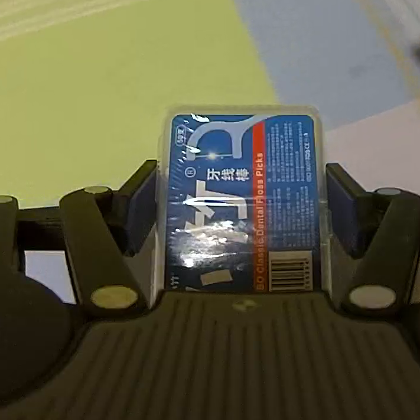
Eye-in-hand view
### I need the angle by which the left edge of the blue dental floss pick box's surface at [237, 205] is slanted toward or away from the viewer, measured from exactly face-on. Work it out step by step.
Normal (right, down, forward): [-0.08, -0.18, -0.98]
Result: 1° away from the viewer

